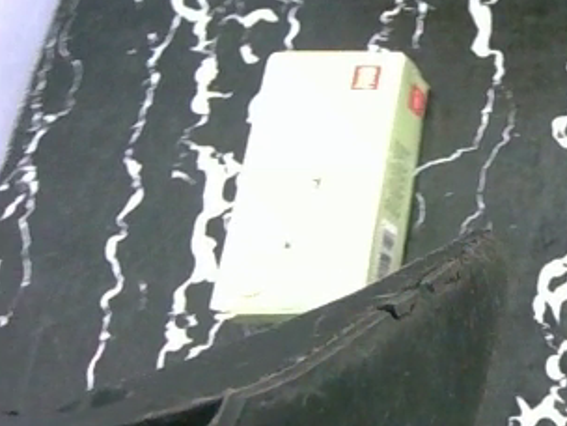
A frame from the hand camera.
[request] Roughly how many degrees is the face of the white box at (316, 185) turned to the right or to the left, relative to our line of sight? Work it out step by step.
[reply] Normal (right, down, forward): [-0.39, -0.33, -0.86]
Result: To the left by 23 degrees.
